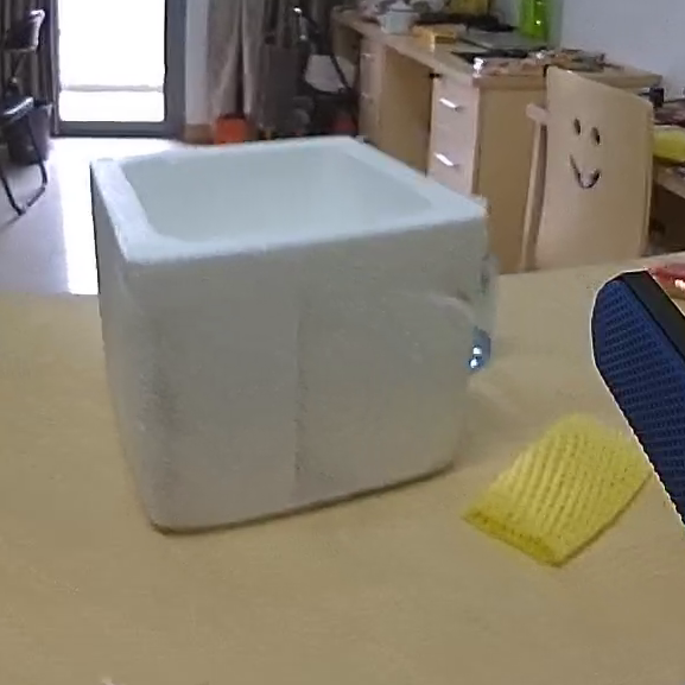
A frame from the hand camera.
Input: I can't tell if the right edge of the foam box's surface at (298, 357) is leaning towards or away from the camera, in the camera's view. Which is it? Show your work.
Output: Normal (right, down, forward): [0.41, 0.47, -0.78]
Result: Away.
